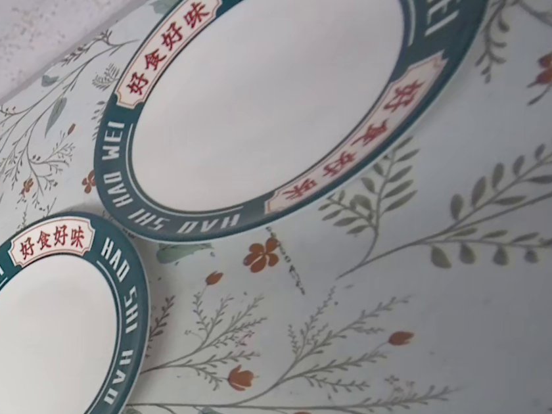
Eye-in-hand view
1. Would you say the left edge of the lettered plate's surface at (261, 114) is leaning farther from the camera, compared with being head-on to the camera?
Yes
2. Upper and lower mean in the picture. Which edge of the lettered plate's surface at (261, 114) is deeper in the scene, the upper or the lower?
The upper edge
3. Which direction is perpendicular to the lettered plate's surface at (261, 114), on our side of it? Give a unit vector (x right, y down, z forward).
x=-0.27, y=-0.53, z=-0.80
